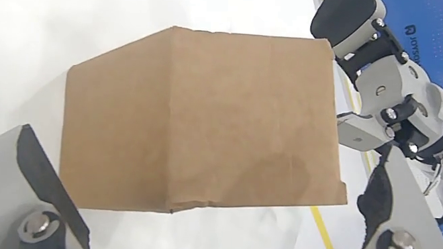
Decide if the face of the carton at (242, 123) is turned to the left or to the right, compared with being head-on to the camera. Right.
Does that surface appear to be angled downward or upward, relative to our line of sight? Up.
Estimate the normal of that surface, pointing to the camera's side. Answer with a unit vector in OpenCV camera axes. [0.19, -0.19, -0.96]
